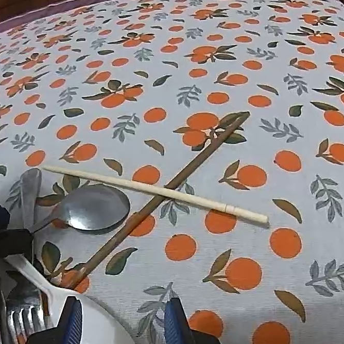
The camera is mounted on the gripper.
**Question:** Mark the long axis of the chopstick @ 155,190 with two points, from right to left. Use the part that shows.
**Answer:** 269,220 and 41,165

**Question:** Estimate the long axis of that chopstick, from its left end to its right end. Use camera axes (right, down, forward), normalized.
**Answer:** [0.92, 0.19, -0.35]

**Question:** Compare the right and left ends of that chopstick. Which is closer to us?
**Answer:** Right

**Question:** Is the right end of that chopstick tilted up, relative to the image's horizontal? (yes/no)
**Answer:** No

